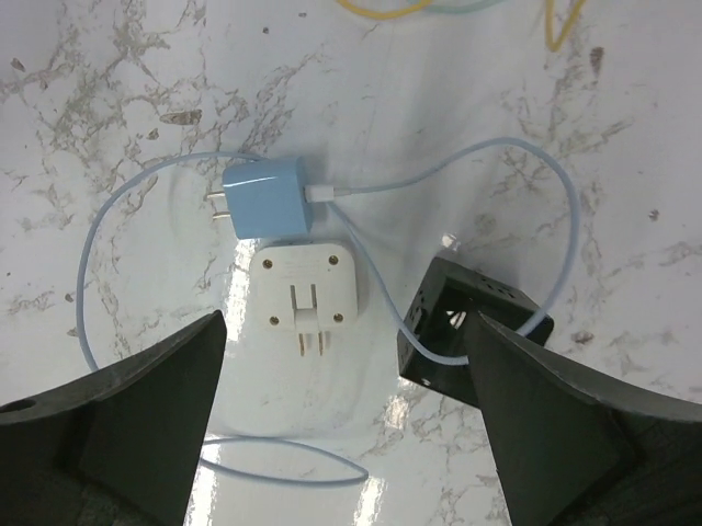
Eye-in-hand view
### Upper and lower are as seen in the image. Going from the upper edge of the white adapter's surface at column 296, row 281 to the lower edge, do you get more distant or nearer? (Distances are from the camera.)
more distant

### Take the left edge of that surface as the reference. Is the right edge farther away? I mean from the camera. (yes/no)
no

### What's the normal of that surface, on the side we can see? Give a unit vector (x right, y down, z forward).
x=-0.08, y=0.23, z=-0.97

